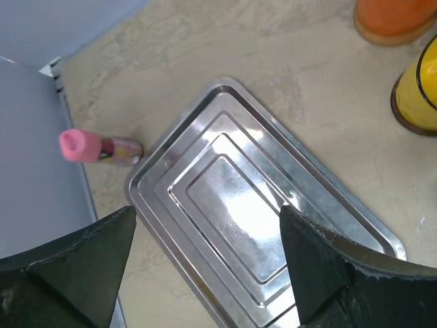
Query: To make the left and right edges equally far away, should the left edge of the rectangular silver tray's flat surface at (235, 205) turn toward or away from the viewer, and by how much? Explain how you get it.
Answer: Normal (right, down, forward): (-0.37, -0.04, -0.93)
Result: Turn it toward the viewer by 18 deg.
